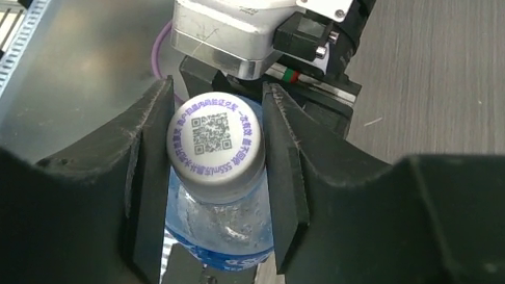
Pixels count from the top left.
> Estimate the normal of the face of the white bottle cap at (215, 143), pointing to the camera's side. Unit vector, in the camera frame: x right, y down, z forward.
x=-0.04, y=-0.29, z=-0.96
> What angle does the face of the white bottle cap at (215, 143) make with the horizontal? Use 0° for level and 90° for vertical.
9 degrees
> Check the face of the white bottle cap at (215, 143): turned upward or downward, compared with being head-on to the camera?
up
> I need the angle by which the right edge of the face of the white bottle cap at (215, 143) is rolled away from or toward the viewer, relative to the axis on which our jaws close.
toward by 5 degrees
